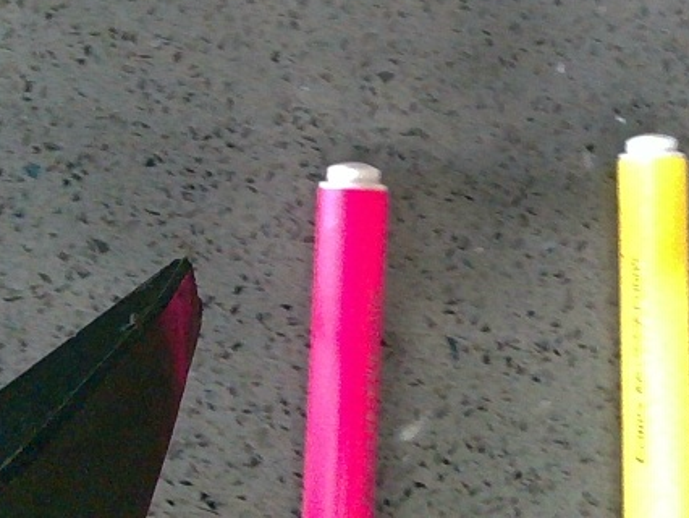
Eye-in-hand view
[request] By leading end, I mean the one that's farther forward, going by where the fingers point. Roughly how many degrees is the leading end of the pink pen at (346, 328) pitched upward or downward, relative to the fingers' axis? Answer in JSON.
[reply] {"direction": "up", "degrees": 55}
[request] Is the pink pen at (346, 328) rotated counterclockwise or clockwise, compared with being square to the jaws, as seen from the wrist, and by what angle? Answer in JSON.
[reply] {"direction": "CW", "degrees": 1}
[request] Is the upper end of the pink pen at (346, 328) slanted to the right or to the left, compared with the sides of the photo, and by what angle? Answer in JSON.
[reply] {"direction": "right", "degrees": 3}
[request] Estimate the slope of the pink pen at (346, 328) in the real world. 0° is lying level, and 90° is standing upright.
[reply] 1 degree
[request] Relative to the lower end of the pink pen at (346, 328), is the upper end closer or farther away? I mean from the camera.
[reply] closer
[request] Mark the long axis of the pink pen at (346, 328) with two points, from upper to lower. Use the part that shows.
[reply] (354, 163) and (338, 517)
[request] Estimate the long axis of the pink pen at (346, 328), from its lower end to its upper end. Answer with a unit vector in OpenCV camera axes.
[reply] x=0.04, y=-0.99, z=-0.10
